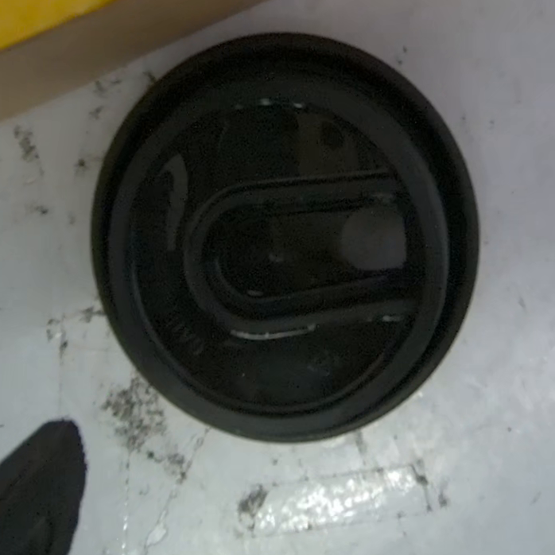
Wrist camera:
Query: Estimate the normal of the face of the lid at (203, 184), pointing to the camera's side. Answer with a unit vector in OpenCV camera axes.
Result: [-0.07, 0.22, -0.97]
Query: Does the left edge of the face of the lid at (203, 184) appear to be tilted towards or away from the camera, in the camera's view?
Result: Away from the camera
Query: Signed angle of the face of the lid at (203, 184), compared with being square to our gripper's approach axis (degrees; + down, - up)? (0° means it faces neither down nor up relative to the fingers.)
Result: -28
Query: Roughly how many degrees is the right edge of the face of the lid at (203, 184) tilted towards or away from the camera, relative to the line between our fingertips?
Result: 0 deg
